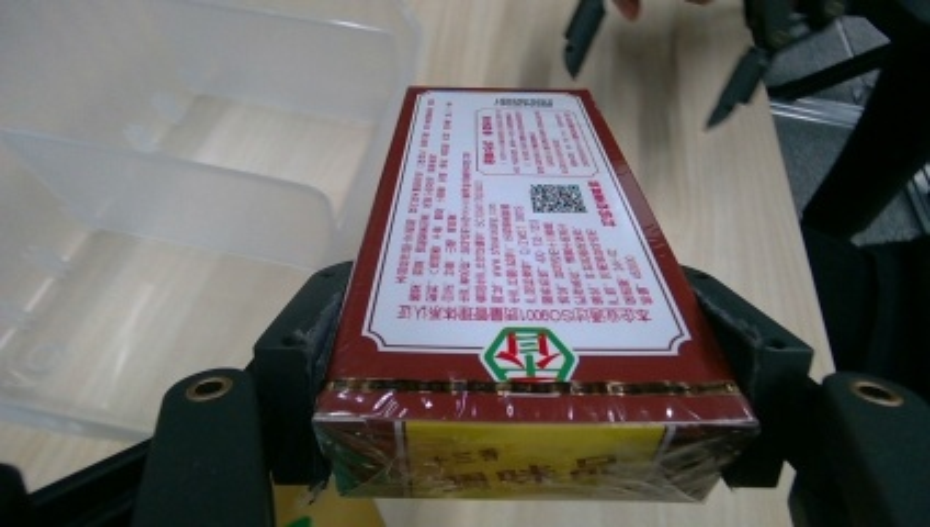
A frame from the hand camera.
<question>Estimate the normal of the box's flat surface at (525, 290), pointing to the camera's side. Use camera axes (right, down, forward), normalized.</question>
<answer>(0.04, -0.70, -0.71)</answer>
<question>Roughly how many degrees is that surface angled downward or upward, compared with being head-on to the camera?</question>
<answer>42 degrees up</answer>
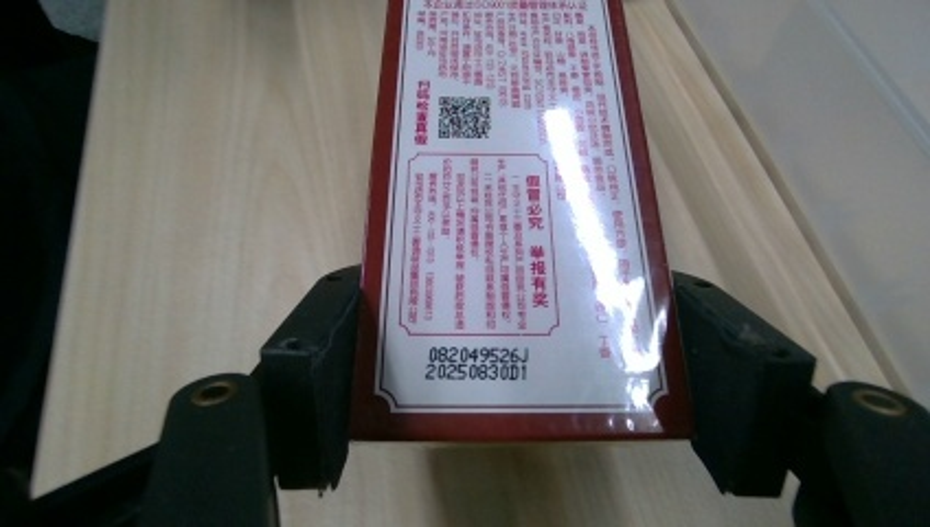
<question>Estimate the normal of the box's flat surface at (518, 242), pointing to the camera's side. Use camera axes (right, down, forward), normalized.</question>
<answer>(0.00, -0.33, -0.94)</answer>
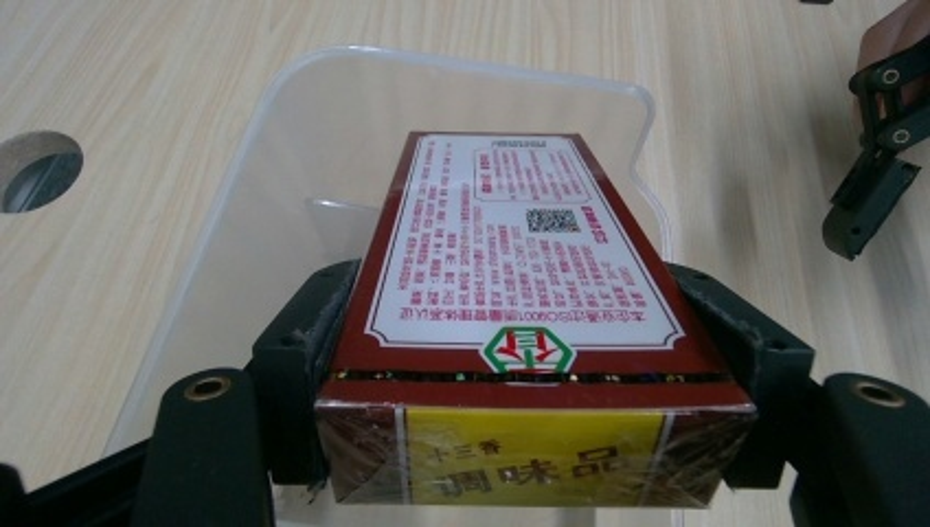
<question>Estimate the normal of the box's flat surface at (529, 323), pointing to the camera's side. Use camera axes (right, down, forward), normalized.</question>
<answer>(0.01, -0.81, -0.59)</answer>
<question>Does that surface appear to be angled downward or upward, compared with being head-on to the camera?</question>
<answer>up</answer>
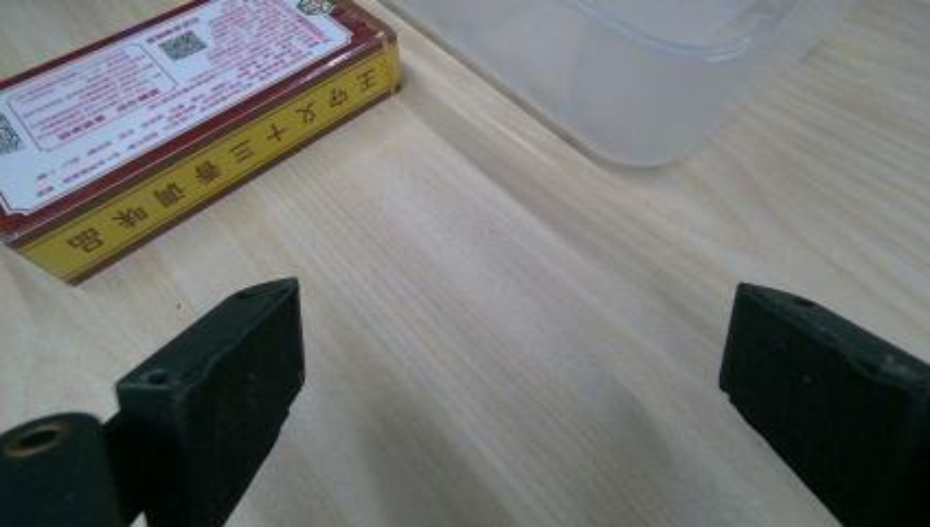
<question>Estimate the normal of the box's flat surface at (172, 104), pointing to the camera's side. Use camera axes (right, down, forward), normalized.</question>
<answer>(0.04, -0.47, -0.88)</answer>
